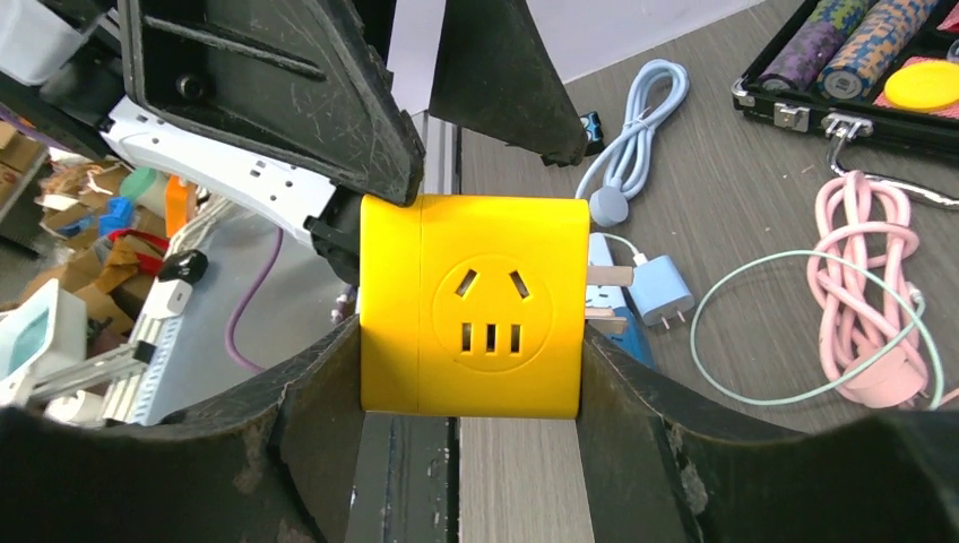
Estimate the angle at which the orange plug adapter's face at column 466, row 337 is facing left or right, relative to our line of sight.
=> 3° left
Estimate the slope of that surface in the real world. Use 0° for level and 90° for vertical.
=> 47°
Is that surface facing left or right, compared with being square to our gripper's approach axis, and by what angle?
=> 1° left
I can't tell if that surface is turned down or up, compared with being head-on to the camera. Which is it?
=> down
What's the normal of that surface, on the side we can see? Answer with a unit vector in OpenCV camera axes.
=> (-0.02, 0.11, -0.99)
